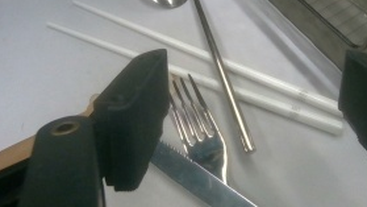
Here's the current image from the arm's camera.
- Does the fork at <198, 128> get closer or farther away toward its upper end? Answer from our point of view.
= Farther away.
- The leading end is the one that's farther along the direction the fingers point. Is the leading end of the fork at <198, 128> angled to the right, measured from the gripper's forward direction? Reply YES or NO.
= NO
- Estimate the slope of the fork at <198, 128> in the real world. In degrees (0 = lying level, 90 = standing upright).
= 2 deg.
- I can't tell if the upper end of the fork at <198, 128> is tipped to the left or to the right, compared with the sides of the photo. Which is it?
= Left.
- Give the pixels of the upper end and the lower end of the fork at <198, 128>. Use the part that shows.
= <173, 77> and <224, 184>
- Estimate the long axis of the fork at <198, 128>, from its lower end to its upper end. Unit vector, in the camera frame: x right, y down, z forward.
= (-0.38, -0.79, 0.48)
